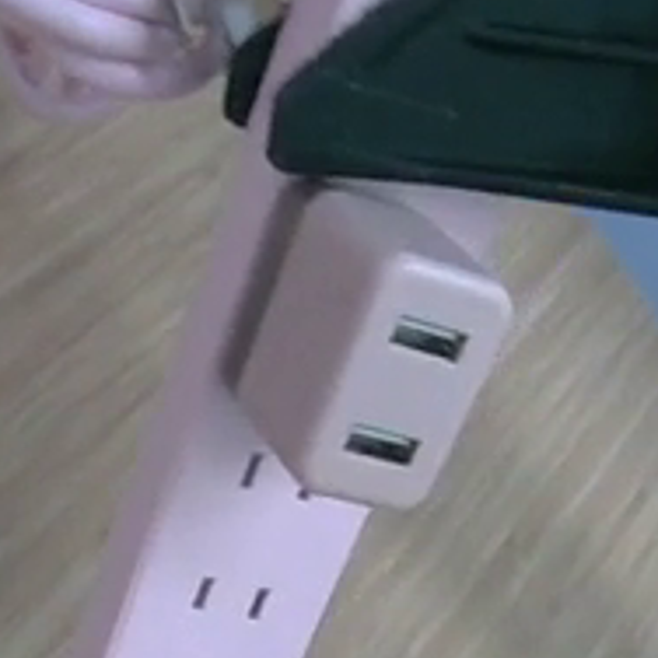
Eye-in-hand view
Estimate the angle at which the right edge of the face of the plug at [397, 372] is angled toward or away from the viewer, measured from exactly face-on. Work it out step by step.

Normal (right, down, forward): x=0.25, y=0.32, z=-0.91
Result: away from the viewer by 18°

